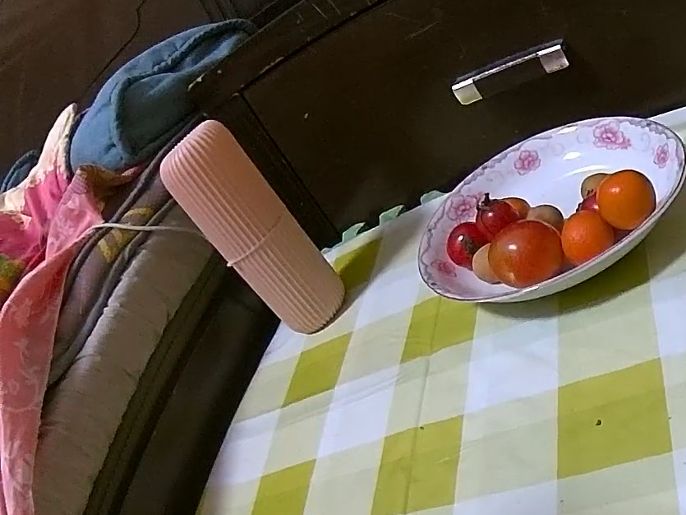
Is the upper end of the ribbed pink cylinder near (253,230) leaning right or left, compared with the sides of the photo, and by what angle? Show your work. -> Ends: upper (186,136); lower (326,324)
Result: Left by 37 deg
